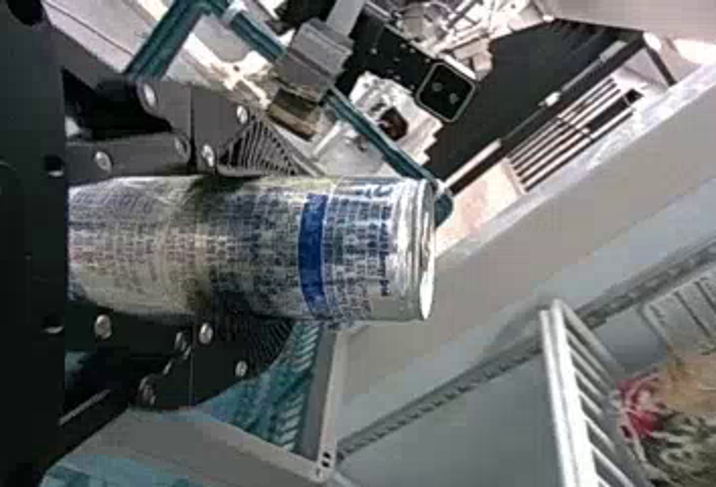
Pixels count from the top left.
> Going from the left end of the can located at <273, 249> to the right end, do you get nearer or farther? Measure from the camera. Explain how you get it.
Ends: right <434, 251>; left <66, 246>
Axis, left to right (right, down, forward): x=0.97, y=0.01, z=-0.24
Result: nearer
